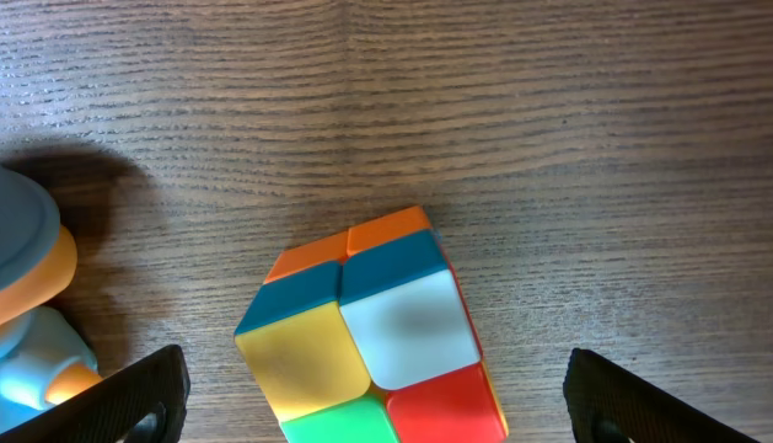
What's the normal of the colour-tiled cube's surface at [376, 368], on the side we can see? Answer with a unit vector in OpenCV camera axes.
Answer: (-0.02, 0.24, -0.97)
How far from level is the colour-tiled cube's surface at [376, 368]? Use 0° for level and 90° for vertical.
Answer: 5 degrees
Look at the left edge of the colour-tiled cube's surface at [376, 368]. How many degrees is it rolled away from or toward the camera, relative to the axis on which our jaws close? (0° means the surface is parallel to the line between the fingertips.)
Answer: 2 degrees away from the camera
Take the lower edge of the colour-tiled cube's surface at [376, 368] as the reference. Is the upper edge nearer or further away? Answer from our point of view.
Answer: nearer
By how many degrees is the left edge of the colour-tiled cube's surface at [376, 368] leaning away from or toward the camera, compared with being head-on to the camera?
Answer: 3 degrees away from the camera
